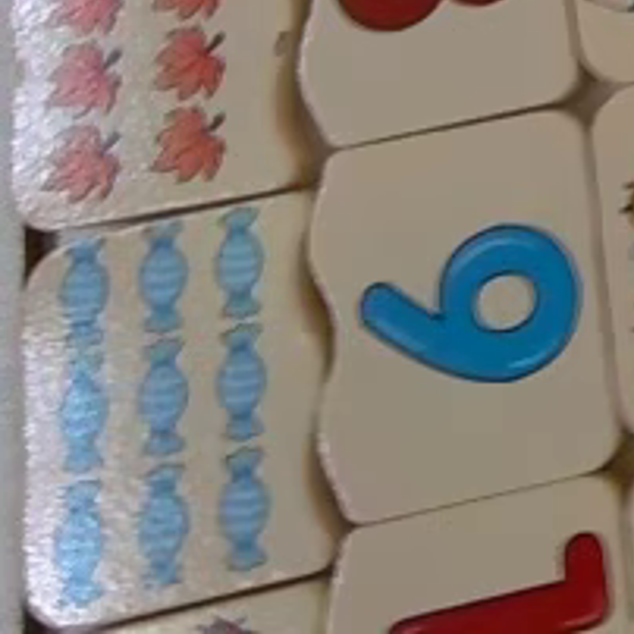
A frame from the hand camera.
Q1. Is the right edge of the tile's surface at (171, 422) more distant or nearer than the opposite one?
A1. nearer

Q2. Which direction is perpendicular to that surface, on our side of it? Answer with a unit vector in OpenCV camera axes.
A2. [-0.45, 0.04, -0.89]

